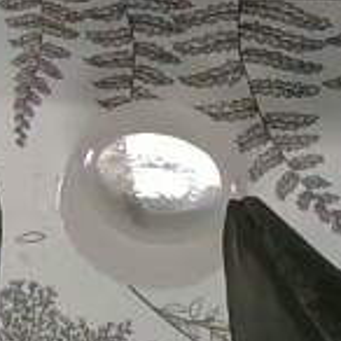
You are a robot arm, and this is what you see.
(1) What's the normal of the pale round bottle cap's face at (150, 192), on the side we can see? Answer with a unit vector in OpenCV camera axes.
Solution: (-0.11, 0.50, -0.86)
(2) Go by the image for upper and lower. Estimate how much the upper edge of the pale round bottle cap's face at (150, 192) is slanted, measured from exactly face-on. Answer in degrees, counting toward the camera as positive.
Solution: 32
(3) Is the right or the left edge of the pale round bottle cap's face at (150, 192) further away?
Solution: Left
